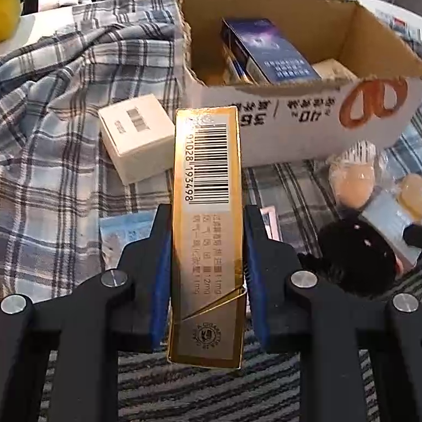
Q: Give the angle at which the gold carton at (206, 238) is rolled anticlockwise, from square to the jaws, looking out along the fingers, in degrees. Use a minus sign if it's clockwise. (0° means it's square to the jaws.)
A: -1
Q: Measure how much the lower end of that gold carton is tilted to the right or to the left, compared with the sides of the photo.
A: to the left by 1°
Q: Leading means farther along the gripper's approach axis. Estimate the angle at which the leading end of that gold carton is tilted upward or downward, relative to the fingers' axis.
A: upward by 52°
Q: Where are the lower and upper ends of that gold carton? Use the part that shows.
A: (204, 369) and (207, 106)
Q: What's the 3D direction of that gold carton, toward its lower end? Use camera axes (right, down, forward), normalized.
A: x=-0.01, y=0.99, z=-0.16
